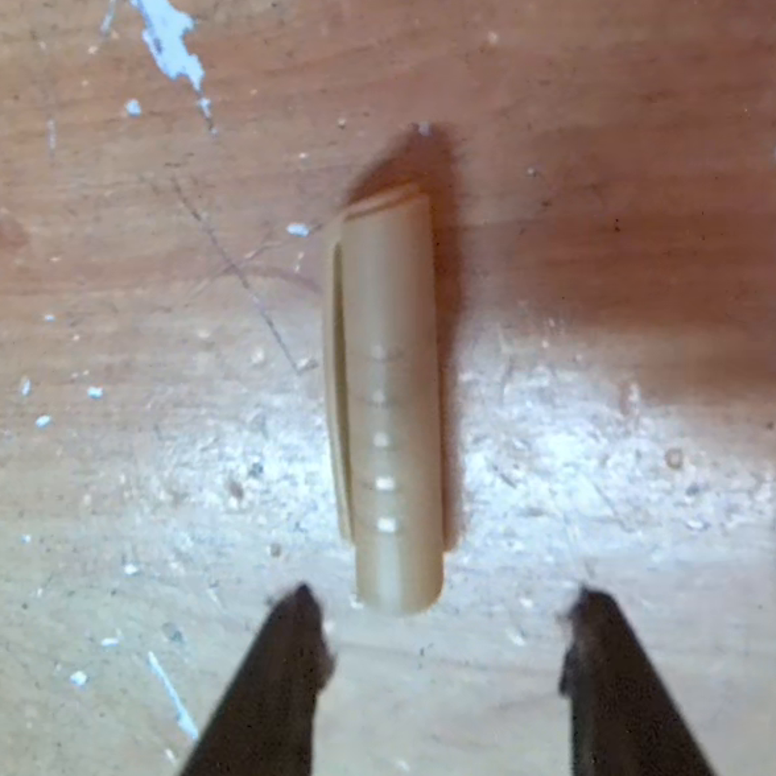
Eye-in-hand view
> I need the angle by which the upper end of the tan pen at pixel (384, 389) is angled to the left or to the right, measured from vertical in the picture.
Left by 3 deg
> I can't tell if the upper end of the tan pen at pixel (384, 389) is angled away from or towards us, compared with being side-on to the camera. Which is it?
Towards
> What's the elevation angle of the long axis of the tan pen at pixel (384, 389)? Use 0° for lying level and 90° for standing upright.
3 deg
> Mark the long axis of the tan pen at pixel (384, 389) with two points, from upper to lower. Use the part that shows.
(372, 187) and (397, 614)
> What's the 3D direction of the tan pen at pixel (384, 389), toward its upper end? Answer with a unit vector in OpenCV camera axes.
x=-0.07, y=-0.92, z=-0.38
